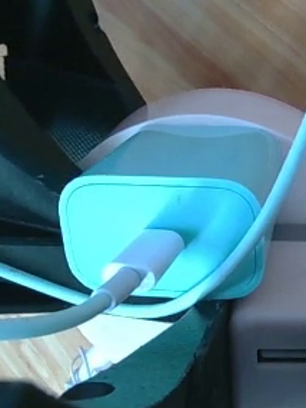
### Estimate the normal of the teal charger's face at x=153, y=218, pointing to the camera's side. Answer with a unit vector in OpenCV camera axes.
[-0.32, 0.34, -0.88]

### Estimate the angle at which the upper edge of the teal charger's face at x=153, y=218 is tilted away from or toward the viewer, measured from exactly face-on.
Toward by 23°.

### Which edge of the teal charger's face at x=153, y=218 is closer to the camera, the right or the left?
Right.

